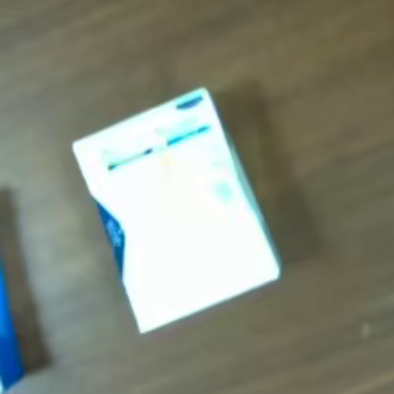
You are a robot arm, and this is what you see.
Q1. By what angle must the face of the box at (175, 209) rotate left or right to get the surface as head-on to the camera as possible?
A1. turn it 12 degrees right

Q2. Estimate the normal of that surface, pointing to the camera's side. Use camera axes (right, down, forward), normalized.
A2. (-0.17, 0.09, -0.98)

